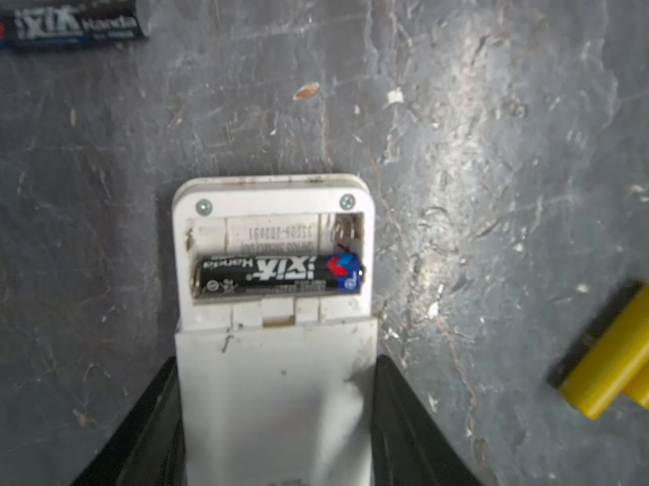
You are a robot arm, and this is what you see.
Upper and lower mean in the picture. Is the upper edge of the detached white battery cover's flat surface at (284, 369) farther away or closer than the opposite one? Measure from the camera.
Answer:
closer
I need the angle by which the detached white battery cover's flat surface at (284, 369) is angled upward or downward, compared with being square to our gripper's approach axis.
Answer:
20° upward
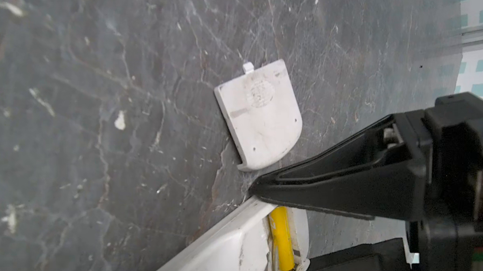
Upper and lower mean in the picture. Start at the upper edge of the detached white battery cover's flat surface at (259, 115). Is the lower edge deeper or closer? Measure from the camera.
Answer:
closer
